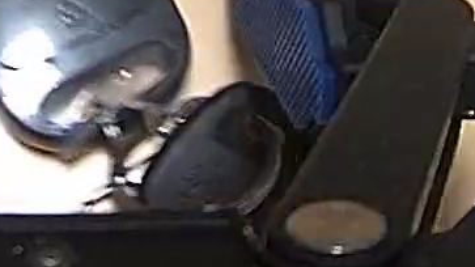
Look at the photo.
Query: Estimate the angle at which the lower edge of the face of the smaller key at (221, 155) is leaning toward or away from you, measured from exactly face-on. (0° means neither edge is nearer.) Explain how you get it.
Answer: Normal (right, down, forward): [0.53, -0.02, -0.85]
Result: 0 deg
